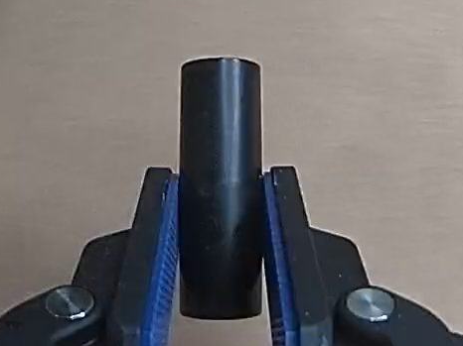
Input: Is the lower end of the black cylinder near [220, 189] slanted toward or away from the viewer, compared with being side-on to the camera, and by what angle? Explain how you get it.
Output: Ends: lower [224, 320]; upper [216, 57]
Axis, upper to lower (right, down, forward): (0.03, 1.00, -0.03)
Result: 0 degrees
